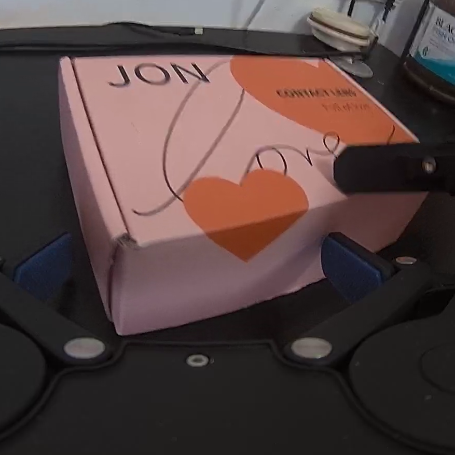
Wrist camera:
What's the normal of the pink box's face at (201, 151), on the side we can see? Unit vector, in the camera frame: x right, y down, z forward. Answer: (0.27, -0.61, -0.75)
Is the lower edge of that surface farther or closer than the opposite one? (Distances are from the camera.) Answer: Closer
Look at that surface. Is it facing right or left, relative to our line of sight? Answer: Right
